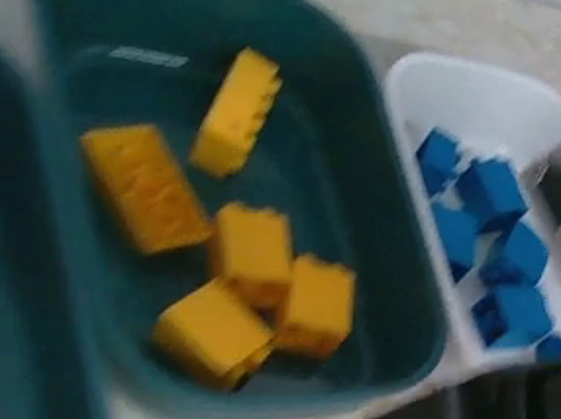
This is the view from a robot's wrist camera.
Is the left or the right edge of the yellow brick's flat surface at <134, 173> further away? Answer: Right.
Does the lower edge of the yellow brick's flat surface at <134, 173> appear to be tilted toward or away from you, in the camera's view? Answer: Toward.
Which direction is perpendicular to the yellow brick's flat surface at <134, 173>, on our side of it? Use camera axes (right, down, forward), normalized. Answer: x=0.28, y=-0.47, z=-0.83
